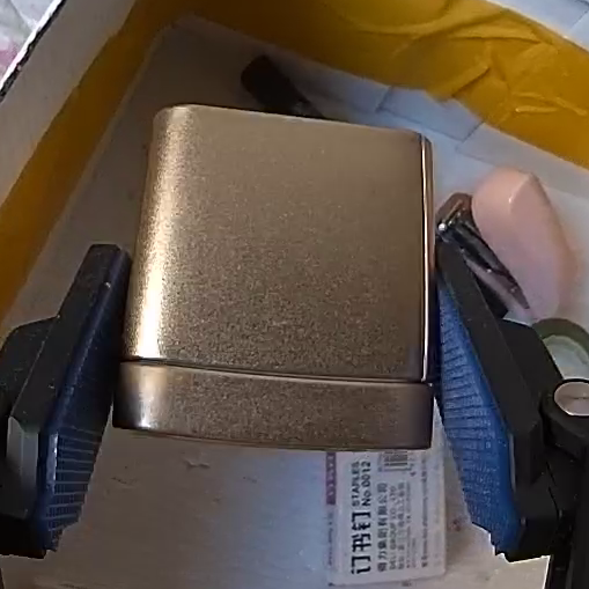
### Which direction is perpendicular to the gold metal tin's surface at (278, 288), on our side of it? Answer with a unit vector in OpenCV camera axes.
(0.08, -0.16, -0.98)

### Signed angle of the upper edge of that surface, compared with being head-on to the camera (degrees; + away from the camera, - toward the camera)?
10

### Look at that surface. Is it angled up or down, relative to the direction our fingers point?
up

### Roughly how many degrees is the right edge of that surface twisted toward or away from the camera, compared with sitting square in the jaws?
away by 2°

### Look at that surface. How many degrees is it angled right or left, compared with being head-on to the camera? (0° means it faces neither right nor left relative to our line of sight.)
right by 4°

